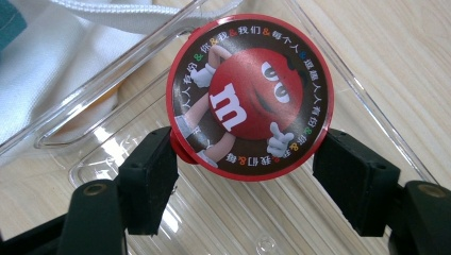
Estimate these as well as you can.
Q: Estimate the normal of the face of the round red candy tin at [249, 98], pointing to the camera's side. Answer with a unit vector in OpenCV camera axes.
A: (0.01, 0.01, -1.00)
